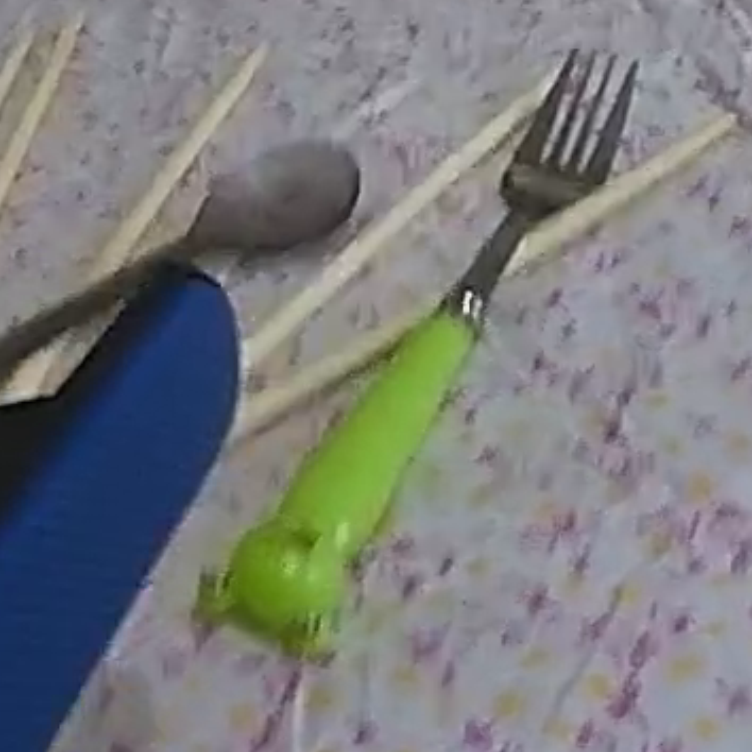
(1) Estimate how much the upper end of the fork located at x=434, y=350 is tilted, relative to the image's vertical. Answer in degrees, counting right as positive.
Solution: 33
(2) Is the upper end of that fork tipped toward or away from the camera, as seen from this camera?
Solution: Away
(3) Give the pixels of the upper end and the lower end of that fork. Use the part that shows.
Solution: x=624, y=61 and x=248, y=636
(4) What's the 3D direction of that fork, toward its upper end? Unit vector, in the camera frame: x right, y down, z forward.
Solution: (0.41, -0.59, 0.69)
